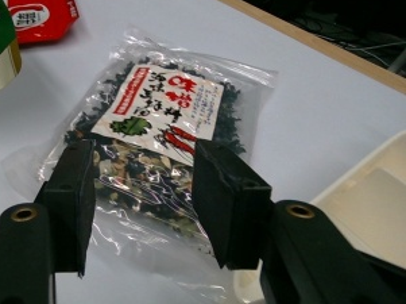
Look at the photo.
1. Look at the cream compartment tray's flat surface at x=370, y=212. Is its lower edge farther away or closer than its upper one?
farther away
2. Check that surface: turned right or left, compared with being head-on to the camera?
left
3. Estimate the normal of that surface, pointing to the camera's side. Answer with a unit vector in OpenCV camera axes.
(-0.71, 0.40, -0.58)
